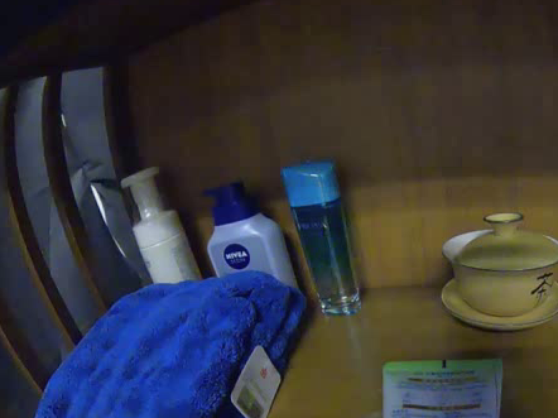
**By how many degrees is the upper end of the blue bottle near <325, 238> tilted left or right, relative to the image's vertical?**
13 degrees left

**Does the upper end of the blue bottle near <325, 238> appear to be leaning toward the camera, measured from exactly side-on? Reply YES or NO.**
YES

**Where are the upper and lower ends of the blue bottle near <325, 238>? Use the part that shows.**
<308, 161> and <344, 315>

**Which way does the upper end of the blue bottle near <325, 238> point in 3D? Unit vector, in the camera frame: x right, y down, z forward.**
x=-0.24, y=-0.96, z=-0.13

